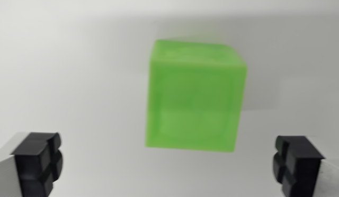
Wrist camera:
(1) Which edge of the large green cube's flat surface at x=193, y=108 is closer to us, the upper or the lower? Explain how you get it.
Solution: Normal (right, down, forward): [-0.02, 0.36, -0.93]
Result: Upper
